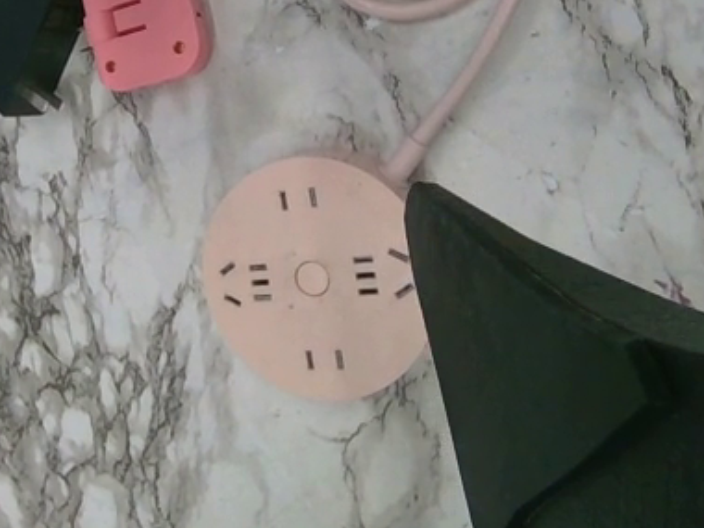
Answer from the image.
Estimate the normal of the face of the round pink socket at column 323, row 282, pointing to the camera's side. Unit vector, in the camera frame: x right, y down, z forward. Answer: x=-0.28, y=0.23, z=-0.93
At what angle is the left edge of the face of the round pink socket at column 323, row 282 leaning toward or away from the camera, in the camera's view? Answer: Away by 19°.
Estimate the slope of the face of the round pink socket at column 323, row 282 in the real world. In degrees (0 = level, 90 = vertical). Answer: 0°.
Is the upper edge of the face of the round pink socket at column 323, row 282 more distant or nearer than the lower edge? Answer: Nearer.
